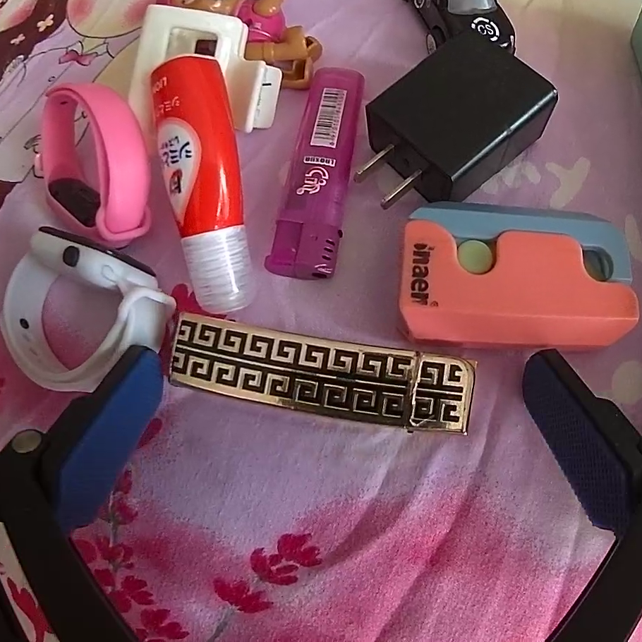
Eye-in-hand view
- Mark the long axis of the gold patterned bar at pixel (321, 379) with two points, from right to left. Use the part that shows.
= (471, 401) and (172, 344)
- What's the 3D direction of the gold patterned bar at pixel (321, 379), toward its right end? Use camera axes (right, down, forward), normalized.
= x=0.97, y=0.17, z=-0.16
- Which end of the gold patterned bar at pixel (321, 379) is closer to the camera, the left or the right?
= The right end
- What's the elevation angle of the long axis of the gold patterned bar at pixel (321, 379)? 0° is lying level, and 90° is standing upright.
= 2°
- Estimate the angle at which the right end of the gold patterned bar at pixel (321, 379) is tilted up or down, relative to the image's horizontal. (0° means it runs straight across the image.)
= Down by 11°
